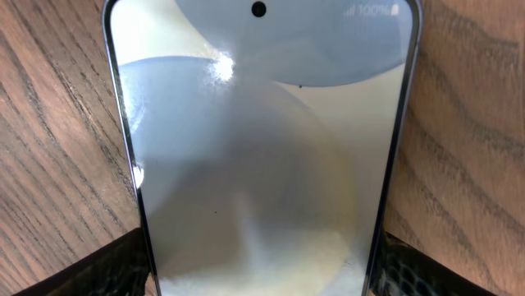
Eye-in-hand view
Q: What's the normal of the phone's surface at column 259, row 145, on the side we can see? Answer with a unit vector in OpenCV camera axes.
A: x=0.00, y=0.38, z=-0.92
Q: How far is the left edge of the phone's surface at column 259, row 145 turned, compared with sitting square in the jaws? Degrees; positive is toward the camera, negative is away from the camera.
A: 0
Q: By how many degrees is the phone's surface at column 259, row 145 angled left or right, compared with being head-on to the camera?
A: Left by 1 deg
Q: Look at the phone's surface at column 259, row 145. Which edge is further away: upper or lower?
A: Lower
